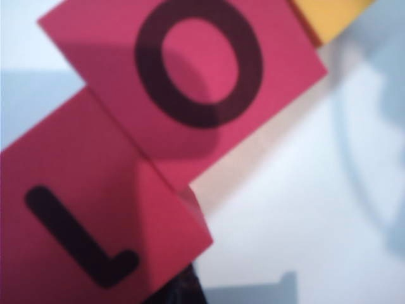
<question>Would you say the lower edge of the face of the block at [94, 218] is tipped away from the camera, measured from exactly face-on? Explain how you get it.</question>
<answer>Normal (right, down, forward): (0.13, 0.12, -0.98)
Result: Yes.</answer>
